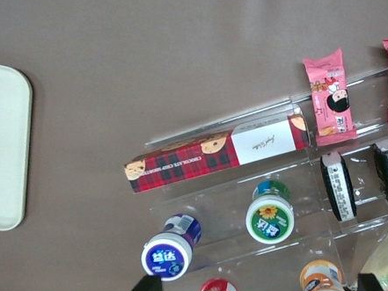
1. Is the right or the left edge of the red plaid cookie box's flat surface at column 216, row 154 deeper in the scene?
Left.
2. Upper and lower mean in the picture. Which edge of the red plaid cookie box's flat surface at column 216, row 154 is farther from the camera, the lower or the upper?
Lower.
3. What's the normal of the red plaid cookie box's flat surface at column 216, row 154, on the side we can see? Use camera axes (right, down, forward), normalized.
[-0.24, 0.20, -0.95]
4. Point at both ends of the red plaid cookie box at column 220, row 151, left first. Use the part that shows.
column 126, row 177 and column 307, row 128
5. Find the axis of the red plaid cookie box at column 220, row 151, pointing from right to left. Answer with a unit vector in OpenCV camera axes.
[-0.92, 0.27, 0.29]
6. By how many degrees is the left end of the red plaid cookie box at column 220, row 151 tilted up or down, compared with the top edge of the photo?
15 degrees down.
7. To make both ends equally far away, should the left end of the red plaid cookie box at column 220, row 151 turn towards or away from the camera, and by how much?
Turn it 14 degrees towards the camera.
